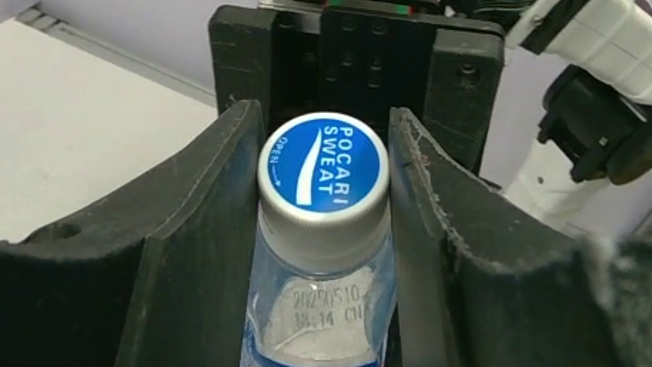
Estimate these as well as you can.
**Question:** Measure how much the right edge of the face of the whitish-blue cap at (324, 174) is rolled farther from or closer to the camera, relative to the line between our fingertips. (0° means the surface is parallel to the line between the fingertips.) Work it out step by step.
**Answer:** Normal (right, down, forward): [0.01, -0.58, -0.82]
Line between the fingertips: [1.00, 0.01, -0.04]
Result: farther by 2°

